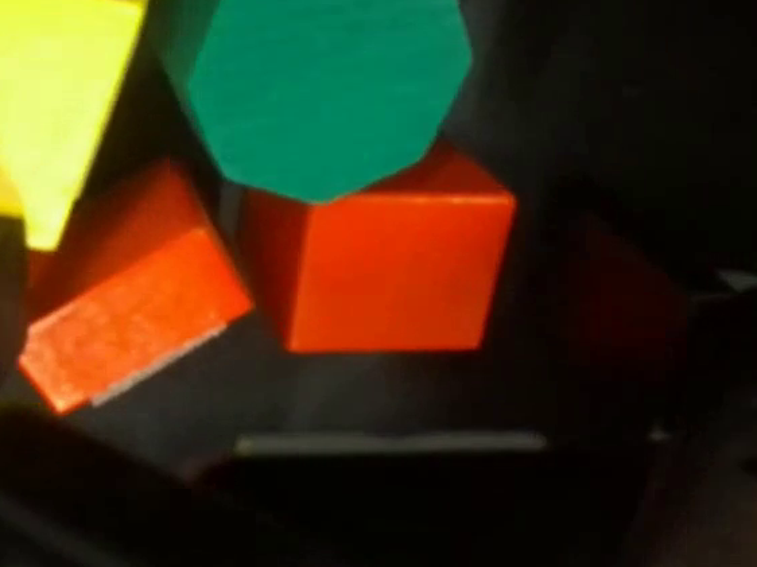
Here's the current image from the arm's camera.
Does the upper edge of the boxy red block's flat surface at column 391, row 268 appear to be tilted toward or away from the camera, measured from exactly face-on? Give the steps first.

Normal (right, down, forward): x=0.33, y=0.48, z=-0.81
Result: toward

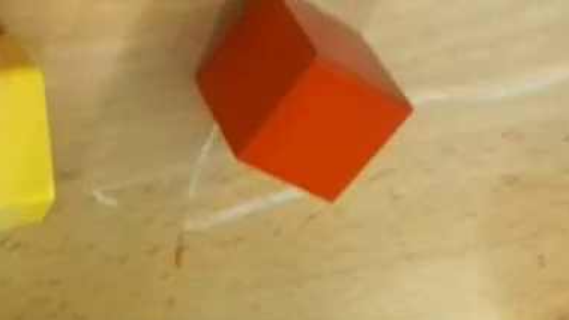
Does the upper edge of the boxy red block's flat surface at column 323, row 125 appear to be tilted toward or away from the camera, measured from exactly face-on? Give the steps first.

Normal (right, down, forward): x=0.35, y=0.57, z=-0.74
Result: toward

